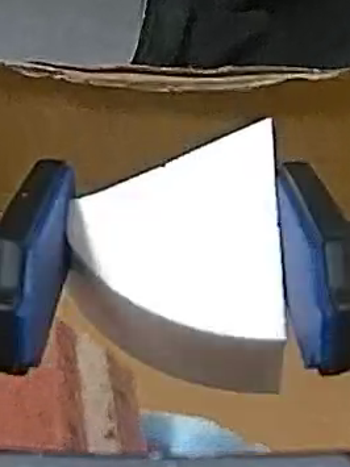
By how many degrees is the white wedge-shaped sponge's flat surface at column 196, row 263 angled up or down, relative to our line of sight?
Up by 37 degrees
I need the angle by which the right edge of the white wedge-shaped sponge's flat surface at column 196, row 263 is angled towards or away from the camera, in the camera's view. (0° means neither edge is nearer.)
Towards the camera by 5 degrees
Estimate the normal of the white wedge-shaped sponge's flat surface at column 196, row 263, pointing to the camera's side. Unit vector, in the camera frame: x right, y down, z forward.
[-0.08, -0.62, -0.78]
